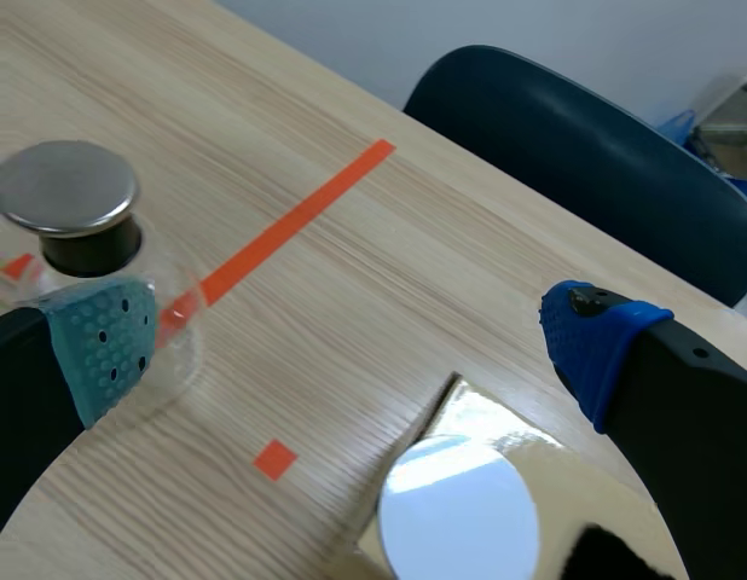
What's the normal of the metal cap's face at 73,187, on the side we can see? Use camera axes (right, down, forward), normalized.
x=0.22, y=-0.54, z=-0.81
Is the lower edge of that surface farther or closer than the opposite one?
closer
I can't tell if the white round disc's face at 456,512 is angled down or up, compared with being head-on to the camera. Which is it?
up
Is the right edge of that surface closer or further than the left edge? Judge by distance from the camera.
further
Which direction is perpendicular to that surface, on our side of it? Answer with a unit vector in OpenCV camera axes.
x=0.18, y=-0.56, z=-0.81
